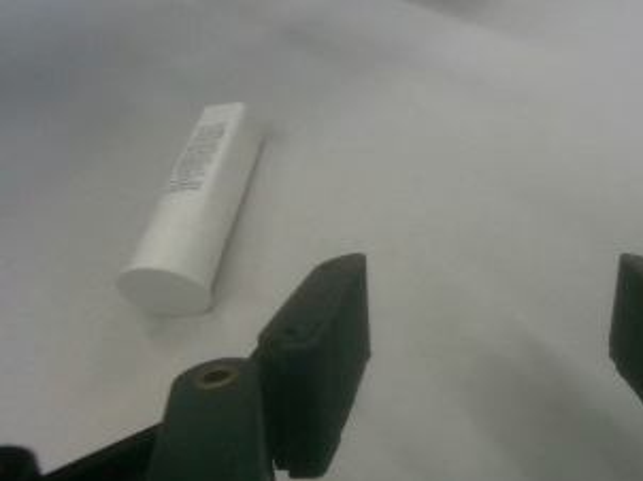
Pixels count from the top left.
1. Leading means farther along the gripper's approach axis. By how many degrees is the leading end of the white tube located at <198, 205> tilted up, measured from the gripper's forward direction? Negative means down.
34
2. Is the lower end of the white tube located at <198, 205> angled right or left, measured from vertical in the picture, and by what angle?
22 degrees left
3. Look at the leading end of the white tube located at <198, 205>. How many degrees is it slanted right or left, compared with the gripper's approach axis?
3 degrees left
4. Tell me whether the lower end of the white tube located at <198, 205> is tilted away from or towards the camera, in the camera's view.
towards the camera
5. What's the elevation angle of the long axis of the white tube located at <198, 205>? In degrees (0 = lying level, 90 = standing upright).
3 degrees
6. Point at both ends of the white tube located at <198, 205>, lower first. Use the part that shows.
<155, 312> and <239, 103>
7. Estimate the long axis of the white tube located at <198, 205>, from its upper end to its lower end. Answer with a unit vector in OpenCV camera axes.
(-0.13, 0.77, -0.63)
